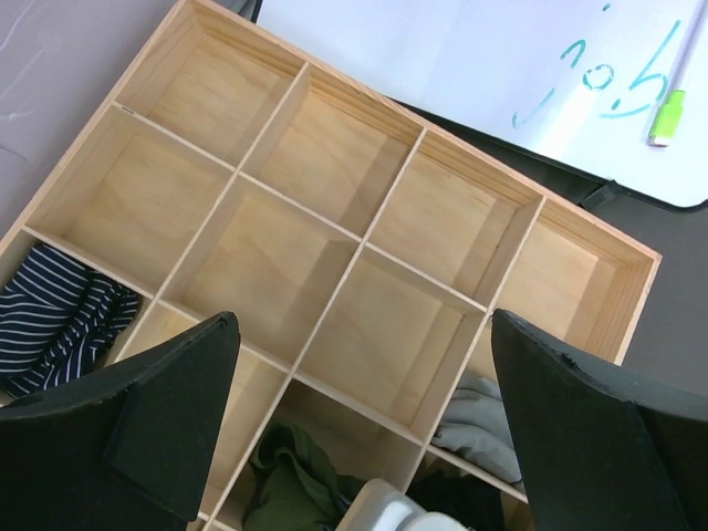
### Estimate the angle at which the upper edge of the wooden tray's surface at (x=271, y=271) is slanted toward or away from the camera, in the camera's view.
8 degrees away from the camera.

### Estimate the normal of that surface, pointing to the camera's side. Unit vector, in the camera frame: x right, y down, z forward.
x=0.09, y=-0.15, z=-0.98

